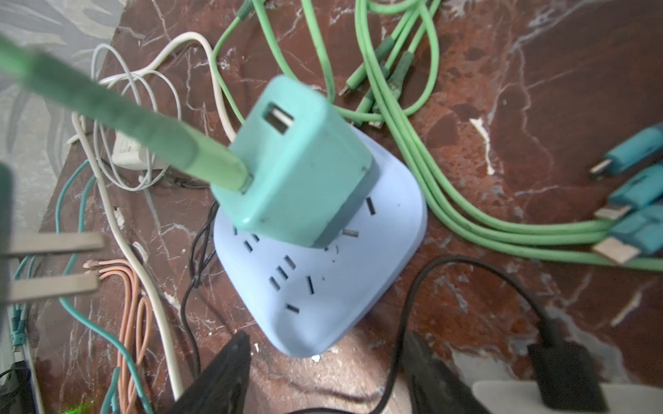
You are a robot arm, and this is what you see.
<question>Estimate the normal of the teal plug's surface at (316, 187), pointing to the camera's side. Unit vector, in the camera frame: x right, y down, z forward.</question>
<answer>x=0.59, y=0.60, z=-0.54</answer>
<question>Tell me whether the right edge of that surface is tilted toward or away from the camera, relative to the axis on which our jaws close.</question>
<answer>away from the camera</answer>
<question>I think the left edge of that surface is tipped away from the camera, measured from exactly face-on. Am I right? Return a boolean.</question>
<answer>false</answer>
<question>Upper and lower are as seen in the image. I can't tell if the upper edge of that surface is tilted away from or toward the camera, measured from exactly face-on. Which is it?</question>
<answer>toward the camera</answer>
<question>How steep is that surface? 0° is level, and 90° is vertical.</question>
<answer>82 degrees</answer>
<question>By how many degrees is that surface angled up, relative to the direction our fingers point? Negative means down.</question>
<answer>-20</answer>
